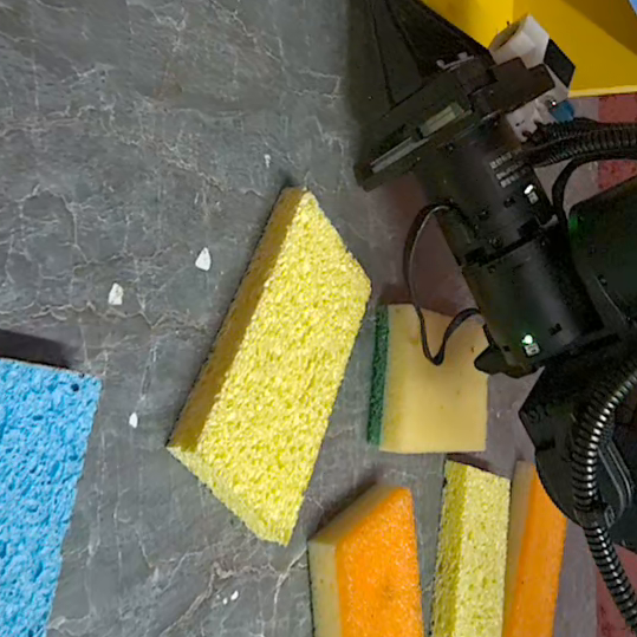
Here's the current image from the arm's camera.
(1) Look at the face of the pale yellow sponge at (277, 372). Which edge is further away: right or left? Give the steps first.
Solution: Normal (right, down, forward): x=0.83, y=0.05, z=-0.56
Result: Right.
